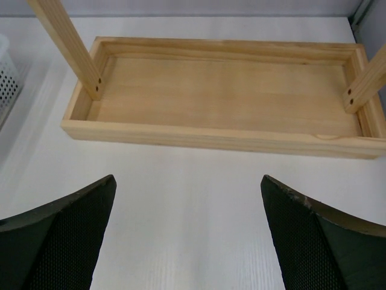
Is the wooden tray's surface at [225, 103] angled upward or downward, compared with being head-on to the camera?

up

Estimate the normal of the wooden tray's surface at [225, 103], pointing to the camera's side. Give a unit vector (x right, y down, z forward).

(-0.05, -0.45, -0.89)

